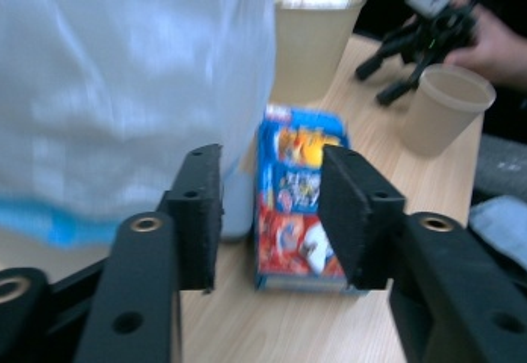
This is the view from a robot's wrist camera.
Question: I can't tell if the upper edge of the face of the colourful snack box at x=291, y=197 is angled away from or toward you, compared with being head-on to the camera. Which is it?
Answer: Away

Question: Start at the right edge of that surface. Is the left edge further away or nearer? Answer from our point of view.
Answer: Nearer

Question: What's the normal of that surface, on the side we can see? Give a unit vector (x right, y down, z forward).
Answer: [0.13, -0.58, -0.80]

